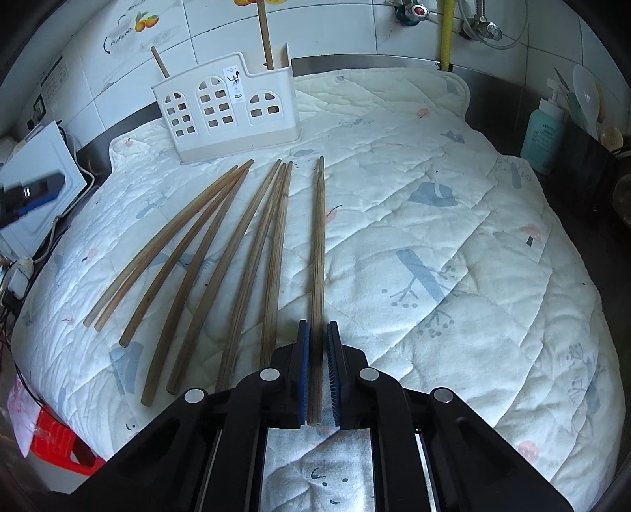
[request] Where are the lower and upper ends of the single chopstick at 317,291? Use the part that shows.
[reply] 315,424 and 319,156
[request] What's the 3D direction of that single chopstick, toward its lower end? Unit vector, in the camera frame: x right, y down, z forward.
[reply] x=-0.02, y=0.76, z=-0.65
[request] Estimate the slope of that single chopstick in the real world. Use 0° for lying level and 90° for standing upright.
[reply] 0 deg.
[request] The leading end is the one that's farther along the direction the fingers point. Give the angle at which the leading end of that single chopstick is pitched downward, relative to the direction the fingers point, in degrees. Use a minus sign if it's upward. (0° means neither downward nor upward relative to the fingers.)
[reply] -37
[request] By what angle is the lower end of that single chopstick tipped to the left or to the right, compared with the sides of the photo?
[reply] To the left by 1 deg.
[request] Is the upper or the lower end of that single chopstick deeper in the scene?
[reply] The upper end.
